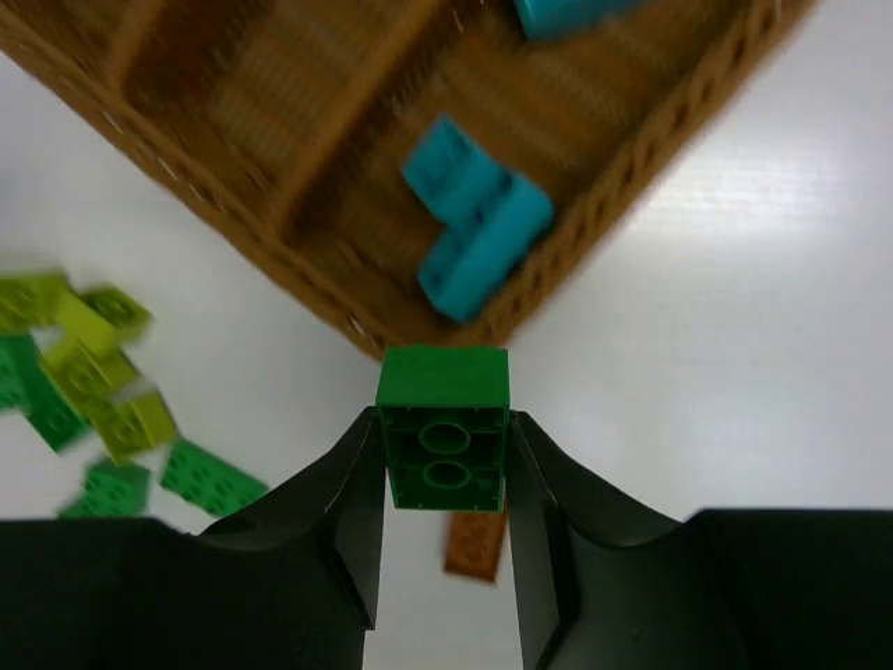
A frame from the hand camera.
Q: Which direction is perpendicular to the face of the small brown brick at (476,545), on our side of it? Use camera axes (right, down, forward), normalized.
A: x=-0.19, y=0.21, z=-0.96
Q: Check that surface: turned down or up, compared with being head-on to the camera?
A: down
